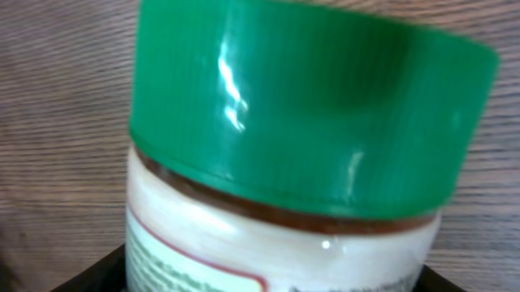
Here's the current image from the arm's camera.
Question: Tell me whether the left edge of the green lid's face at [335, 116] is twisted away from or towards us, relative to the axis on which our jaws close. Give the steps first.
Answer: Normal (right, down, forward): x=-0.16, y=0.24, z=-0.96
Line between the fingertips: x=1.00, y=0.01, z=0.00
Result: Away.

